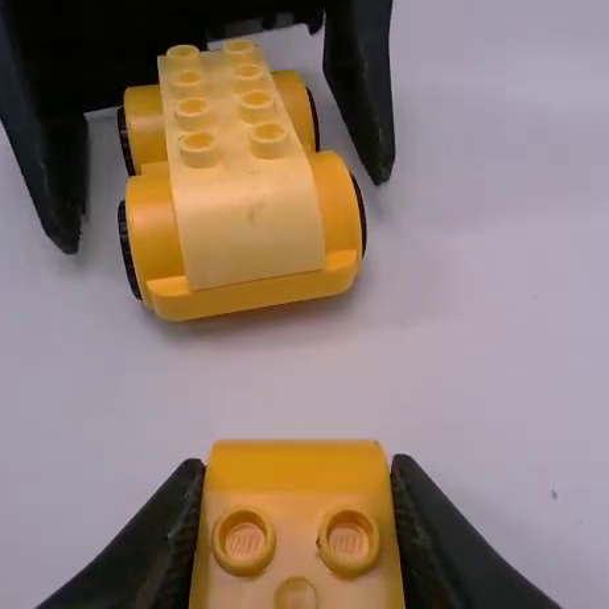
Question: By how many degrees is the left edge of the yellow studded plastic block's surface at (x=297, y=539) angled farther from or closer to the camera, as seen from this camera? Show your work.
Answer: Normal (right, down, forward): [0.02, -0.62, -0.79]
Result: 0 degrees

